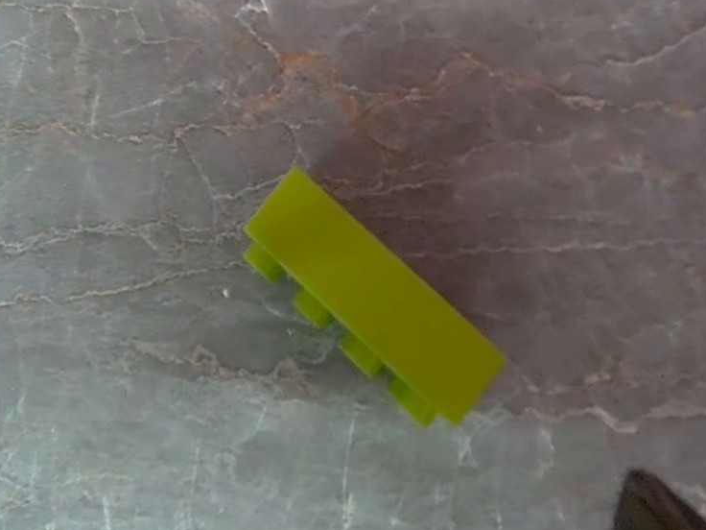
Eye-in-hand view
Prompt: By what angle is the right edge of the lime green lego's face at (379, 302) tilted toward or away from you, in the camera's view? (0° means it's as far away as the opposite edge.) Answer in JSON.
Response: {"direction": "away", "degrees": 8}

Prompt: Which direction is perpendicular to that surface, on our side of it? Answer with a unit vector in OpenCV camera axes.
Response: x=0.09, y=-0.06, z=-0.99

